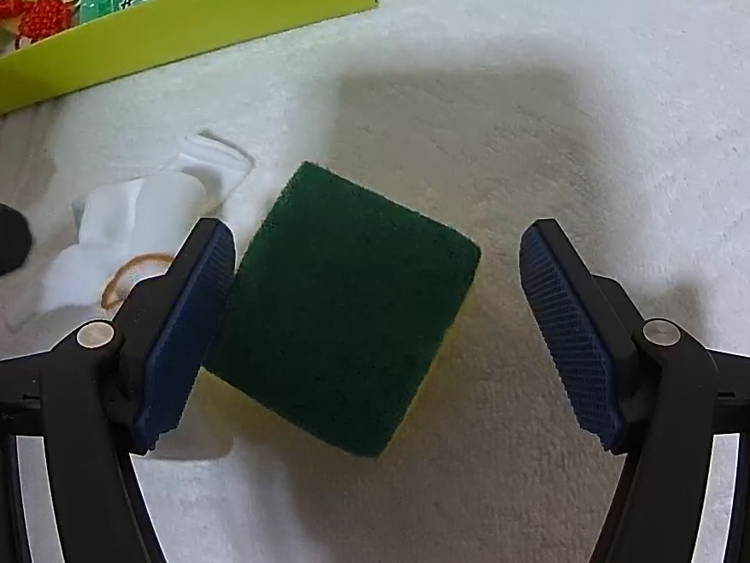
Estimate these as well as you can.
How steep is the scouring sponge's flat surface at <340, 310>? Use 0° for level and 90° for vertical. 16 degrees
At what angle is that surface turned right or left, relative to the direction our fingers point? 5 degrees left
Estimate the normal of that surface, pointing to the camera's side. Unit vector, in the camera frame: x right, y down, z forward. (-0.06, -0.09, -0.99)
